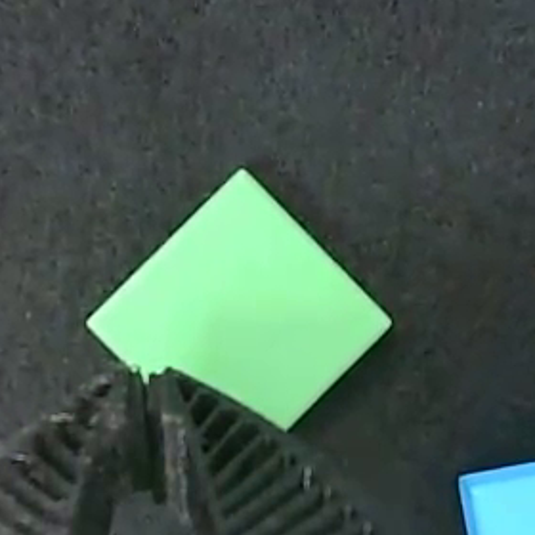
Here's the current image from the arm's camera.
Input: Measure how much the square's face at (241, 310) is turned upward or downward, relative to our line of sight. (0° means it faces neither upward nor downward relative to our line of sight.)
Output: downward by 4 degrees
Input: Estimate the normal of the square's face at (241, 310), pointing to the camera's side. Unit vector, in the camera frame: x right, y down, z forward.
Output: x=0.11, y=0.01, z=-0.99
